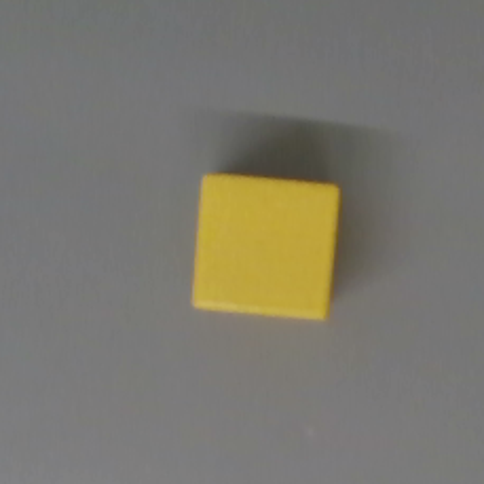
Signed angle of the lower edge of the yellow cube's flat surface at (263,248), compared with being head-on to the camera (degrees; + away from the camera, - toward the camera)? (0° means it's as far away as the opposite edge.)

4

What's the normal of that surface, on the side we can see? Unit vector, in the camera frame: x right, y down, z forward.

x=-0.02, y=0.07, z=-1.00

